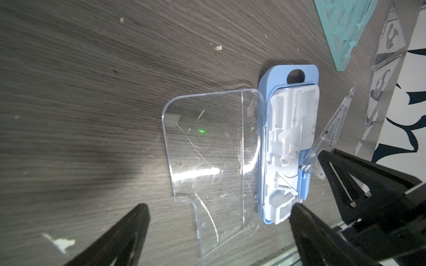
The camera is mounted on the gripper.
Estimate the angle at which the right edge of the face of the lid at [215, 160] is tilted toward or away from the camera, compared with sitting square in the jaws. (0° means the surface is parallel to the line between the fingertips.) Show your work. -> Normal (right, down, forward): [0.52, 0.22, -0.82]
Line between the fingertips: [1.00, 0.00, -0.02]
Result: 32° away.
